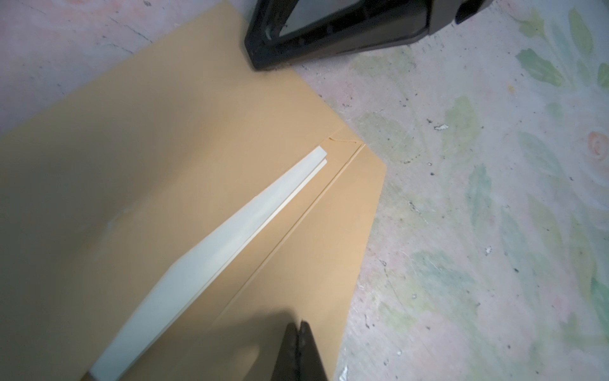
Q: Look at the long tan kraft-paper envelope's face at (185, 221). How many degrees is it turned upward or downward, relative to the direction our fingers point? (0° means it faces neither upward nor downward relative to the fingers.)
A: 39 degrees up
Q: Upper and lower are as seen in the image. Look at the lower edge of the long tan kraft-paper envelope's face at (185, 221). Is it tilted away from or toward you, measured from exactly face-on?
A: toward
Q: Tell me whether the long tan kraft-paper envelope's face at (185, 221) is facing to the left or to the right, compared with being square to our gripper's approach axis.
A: right
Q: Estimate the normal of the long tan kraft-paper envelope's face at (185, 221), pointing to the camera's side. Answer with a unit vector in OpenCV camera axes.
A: (0.28, -0.27, -0.92)
